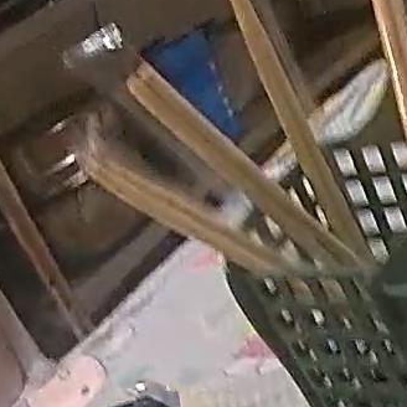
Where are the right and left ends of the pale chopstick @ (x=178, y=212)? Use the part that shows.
(x=289, y=277) and (x=70, y=144)
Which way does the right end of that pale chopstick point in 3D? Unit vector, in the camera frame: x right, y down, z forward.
x=0.84, y=0.50, z=0.19
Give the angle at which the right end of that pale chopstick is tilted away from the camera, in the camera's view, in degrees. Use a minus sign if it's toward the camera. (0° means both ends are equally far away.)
10
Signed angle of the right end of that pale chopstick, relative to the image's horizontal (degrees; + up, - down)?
-31
